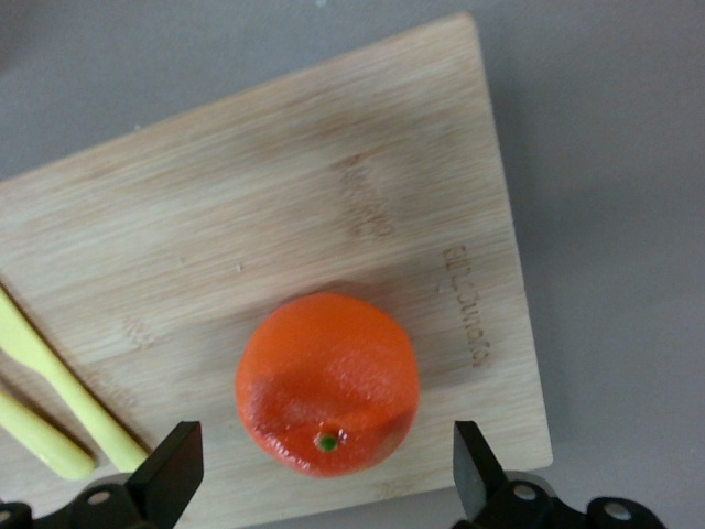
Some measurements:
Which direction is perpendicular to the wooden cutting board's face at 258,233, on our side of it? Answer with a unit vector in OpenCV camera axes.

(-0.01, 0.44, -0.90)

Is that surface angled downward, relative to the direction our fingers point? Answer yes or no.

Yes

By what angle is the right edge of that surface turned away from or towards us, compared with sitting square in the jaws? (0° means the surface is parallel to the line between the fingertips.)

Towards us by 1°

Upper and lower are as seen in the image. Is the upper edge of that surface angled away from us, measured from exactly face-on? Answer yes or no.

No

